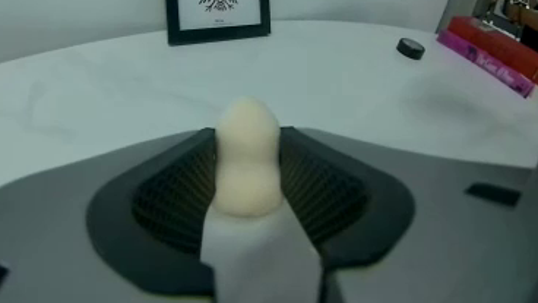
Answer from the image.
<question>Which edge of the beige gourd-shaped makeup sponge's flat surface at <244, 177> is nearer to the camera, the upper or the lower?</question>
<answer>upper</answer>
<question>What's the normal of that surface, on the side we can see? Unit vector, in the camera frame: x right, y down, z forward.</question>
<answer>x=-0.03, y=0.39, z=-0.92</answer>
